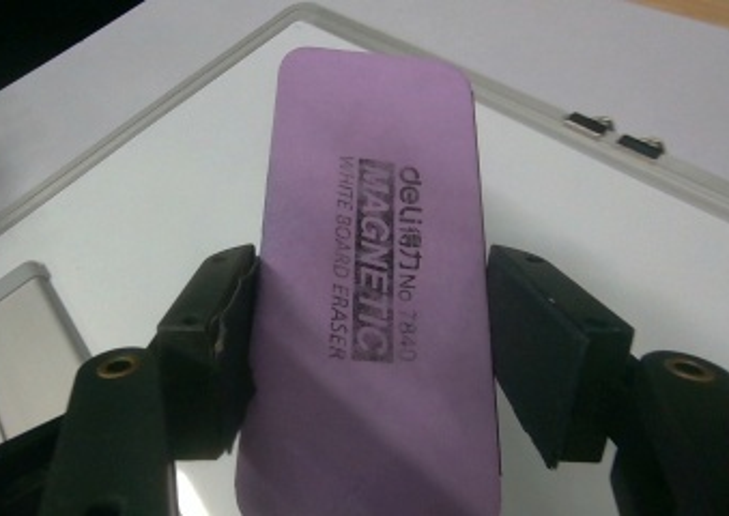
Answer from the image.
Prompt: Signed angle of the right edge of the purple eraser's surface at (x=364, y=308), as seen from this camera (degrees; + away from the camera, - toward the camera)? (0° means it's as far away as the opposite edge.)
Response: 6

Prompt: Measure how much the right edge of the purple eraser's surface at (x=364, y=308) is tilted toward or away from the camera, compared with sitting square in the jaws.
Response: 0°.

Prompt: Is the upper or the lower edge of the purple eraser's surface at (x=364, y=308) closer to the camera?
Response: Lower.

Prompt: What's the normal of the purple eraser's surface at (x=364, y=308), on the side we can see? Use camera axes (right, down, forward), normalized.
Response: x=0.09, y=-0.31, z=-0.95

